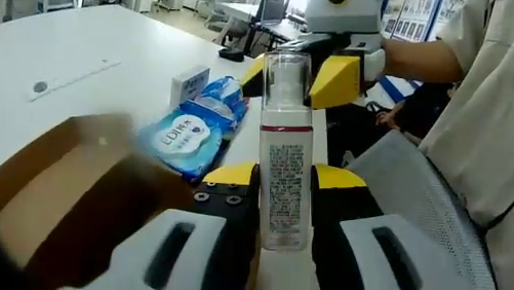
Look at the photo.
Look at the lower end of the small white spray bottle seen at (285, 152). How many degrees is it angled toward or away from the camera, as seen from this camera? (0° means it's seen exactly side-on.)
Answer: 5° away.
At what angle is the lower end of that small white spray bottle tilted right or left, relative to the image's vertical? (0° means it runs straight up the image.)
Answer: 0°.
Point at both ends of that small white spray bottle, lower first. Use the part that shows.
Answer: (285, 250) and (285, 52)
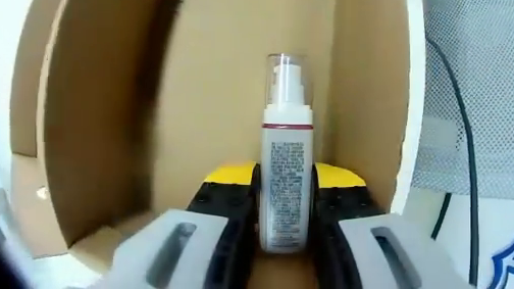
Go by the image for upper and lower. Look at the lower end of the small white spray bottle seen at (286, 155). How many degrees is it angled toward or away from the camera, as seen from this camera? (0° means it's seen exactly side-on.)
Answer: 4° toward.
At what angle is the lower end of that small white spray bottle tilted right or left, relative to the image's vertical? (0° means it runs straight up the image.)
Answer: 1° left.
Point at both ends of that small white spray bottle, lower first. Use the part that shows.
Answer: (283, 253) and (288, 54)
